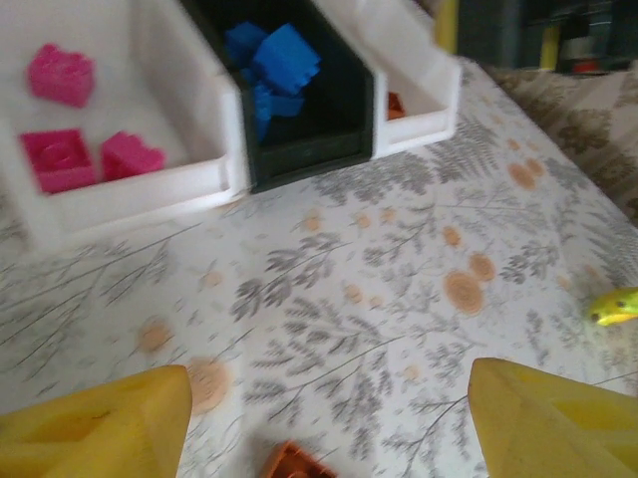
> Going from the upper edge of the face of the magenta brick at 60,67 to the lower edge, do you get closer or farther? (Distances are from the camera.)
closer
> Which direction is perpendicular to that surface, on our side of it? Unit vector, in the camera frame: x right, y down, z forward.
[0.49, -0.38, -0.79]
